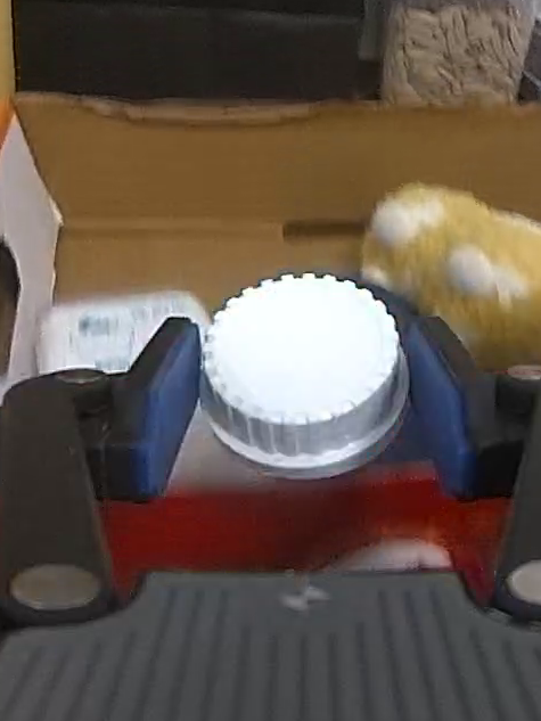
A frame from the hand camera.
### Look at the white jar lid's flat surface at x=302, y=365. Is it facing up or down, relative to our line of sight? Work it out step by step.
Normal (right, down, forward): [-0.11, -0.63, -0.77]
Result: Up

